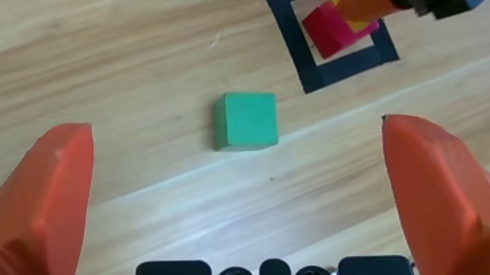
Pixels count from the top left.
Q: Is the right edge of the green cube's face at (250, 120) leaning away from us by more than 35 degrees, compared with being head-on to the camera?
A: No.
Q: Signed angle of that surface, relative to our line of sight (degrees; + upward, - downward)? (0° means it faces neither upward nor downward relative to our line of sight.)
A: 11
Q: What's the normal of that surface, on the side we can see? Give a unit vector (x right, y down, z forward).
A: [0.26, -0.15, -0.95]
